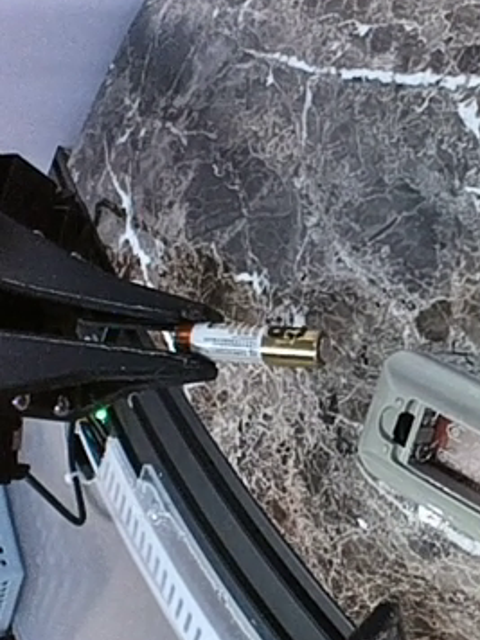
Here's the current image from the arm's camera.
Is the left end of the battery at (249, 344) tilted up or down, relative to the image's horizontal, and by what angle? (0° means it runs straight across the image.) Up by 5°
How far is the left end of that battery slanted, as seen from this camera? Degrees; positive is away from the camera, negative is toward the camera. 30
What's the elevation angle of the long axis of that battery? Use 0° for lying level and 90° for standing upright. 25°
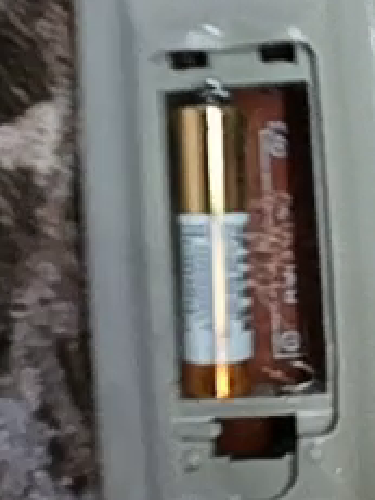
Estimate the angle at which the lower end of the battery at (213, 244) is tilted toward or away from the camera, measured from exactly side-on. Away from the camera by 4°
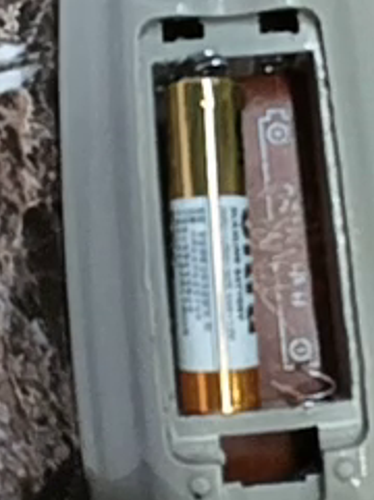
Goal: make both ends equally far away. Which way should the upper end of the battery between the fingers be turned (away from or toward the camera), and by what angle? Turn it toward the camera by 4°
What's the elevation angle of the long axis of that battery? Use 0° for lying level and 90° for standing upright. 3°
